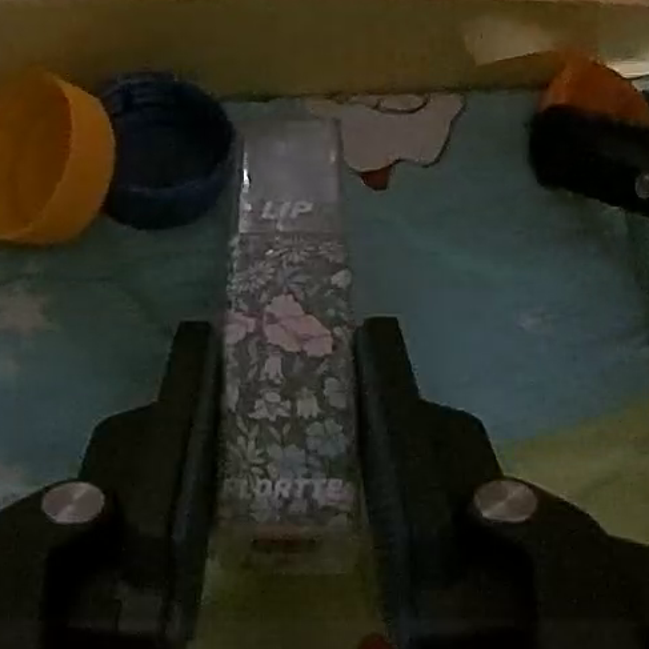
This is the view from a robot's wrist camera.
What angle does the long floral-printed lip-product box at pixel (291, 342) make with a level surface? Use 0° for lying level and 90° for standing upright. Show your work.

Ends: lower (297, 574); upper (286, 108)
Axis, upper to lower (right, down, forward): x=0.05, y=0.84, z=-0.54
Up: x=0.29, y=-0.44, z=-0.85
Result: 6°

